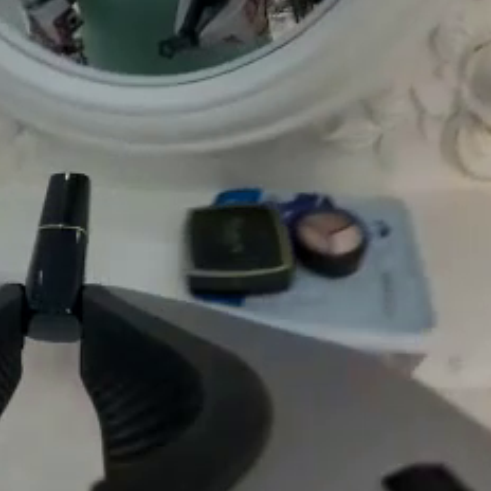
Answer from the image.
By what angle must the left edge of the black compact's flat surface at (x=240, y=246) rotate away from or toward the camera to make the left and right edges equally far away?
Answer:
0 degrees.
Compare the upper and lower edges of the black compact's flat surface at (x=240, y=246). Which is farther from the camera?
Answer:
Upper.
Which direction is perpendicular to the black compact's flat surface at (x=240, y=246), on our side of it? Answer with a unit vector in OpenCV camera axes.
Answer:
[0.01, -0.68, -0.73]
